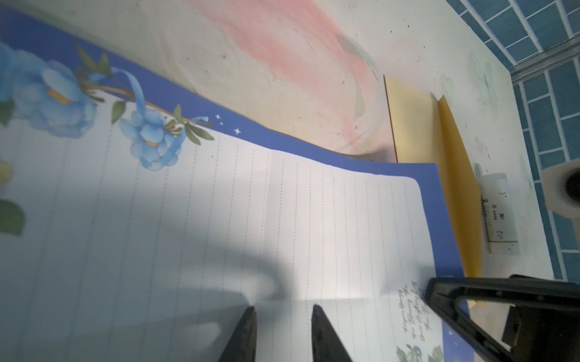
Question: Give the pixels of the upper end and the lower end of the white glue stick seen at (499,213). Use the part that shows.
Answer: (491,173) and (506,254)

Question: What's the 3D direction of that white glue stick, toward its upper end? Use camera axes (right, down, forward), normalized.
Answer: [-0.04, -0.97, 0.25]

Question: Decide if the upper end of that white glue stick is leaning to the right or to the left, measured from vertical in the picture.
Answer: left

